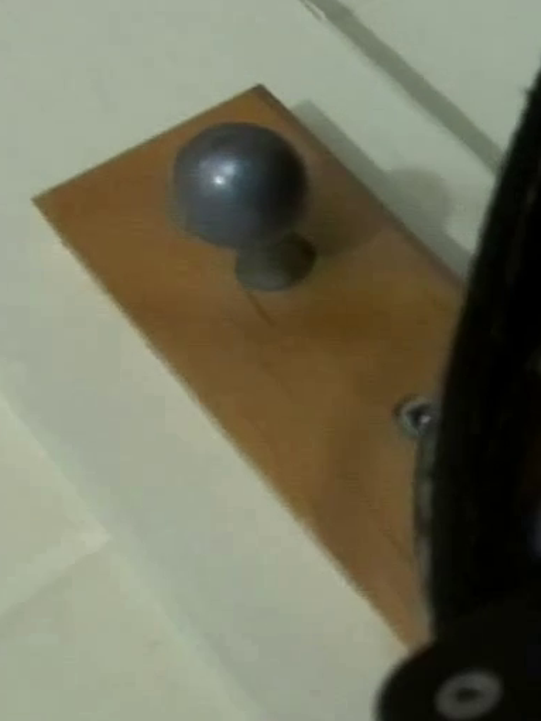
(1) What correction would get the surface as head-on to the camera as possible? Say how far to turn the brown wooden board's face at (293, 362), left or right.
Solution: turn it right by 14 degrees
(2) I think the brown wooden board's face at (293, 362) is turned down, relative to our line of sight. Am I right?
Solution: no
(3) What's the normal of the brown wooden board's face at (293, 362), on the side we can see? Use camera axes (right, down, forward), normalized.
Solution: [-0.23, -0.49, -0.84]
